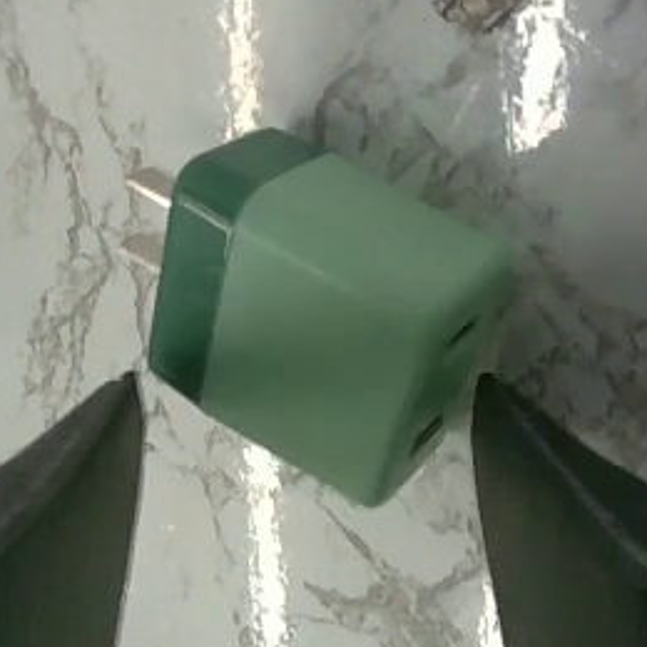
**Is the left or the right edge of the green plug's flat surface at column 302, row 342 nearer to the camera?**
Right

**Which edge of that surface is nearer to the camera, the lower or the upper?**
Upper

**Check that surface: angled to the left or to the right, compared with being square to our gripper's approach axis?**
Left

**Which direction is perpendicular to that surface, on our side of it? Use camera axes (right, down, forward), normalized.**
(-0.49, 0.39, -0.78)

